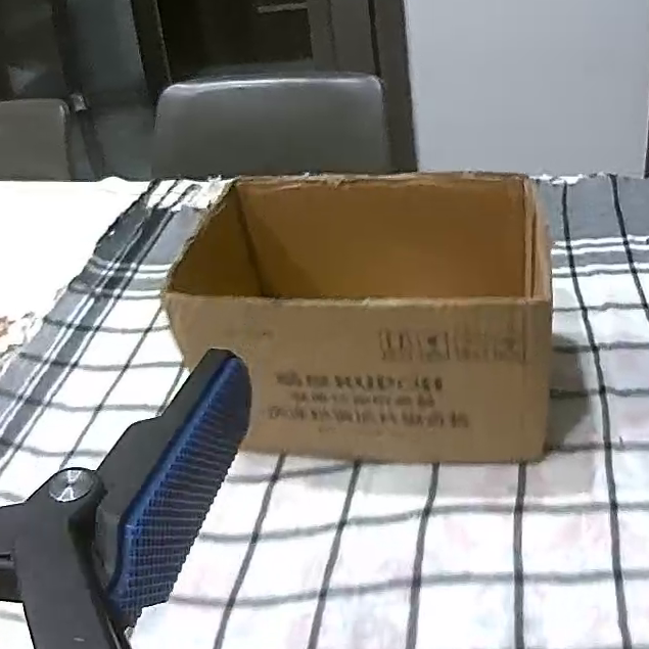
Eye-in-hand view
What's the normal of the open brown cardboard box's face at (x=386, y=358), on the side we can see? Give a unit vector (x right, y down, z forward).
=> [-0.21, 0.68, -0.70]
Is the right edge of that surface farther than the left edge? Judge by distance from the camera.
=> Nope.
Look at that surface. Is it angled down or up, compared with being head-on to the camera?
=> Down.
